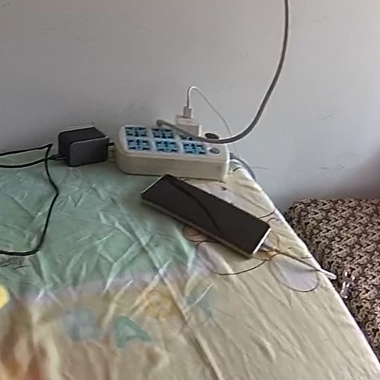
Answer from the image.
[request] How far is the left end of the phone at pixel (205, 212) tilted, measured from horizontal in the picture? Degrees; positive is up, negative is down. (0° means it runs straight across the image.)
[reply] 27
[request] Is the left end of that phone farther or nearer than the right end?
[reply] Farther.
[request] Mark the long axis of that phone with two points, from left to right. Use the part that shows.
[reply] (145, 183) and (264, 244)
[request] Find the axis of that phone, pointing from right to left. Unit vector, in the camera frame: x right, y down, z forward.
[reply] x=-0.87, y=-0.38, z=0.32
